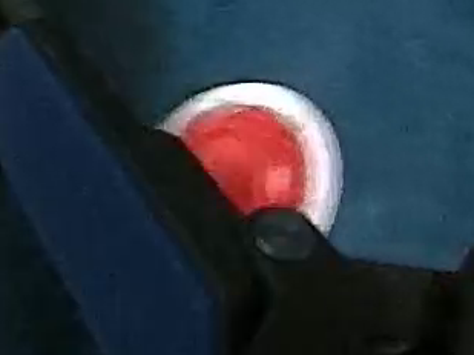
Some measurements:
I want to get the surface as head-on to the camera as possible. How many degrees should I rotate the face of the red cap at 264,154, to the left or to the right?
turn it 14 degrees left

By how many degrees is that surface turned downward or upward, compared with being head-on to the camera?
5 degrees down

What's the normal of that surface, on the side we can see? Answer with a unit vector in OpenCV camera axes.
[0.21, 0.11, -0.97]

